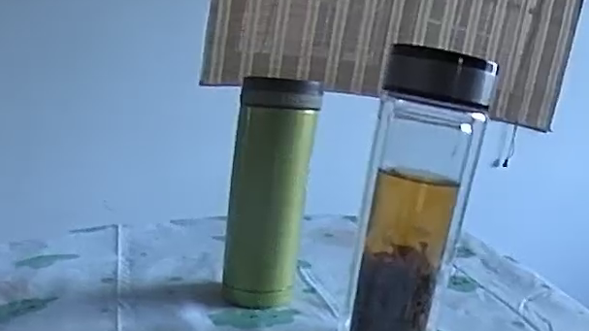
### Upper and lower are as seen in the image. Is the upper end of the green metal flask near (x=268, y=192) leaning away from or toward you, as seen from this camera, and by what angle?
12 degrees toward me

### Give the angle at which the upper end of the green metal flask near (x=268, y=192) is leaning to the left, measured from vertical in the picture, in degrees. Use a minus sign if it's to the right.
-6

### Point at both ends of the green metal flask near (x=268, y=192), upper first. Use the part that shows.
(x=282, y=78) and (x=257, y=309)

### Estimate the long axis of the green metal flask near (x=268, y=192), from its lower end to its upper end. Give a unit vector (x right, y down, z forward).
(0.10, -0.98, -0.15)

